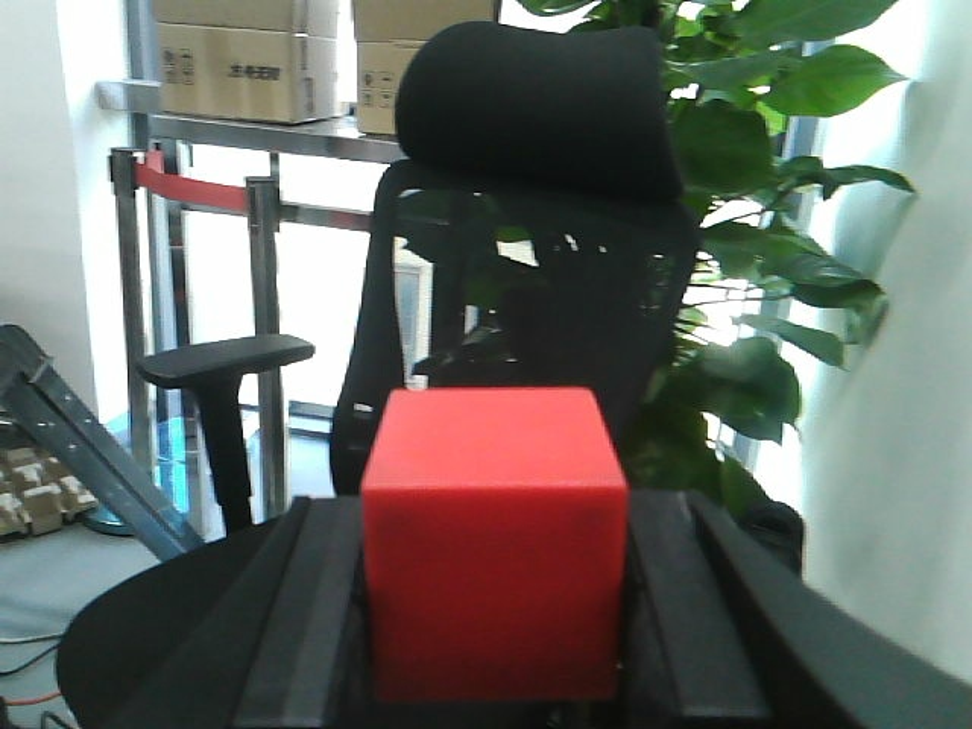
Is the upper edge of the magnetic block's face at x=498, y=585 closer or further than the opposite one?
Closer.
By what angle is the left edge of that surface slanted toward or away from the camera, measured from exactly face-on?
4° toward.
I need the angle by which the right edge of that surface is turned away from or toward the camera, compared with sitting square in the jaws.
1° away.
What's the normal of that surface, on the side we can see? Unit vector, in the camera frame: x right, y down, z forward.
[0.04, 0.34, -0.94]
